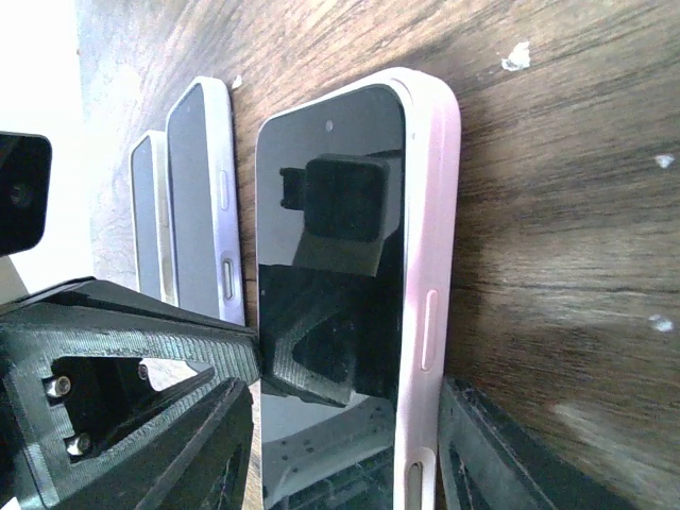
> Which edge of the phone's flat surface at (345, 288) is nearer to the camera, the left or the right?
Right
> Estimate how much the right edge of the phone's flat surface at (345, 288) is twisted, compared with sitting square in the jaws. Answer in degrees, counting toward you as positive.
51
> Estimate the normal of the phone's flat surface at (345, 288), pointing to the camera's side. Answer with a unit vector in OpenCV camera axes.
[-0.78, 0.06, -0.62]
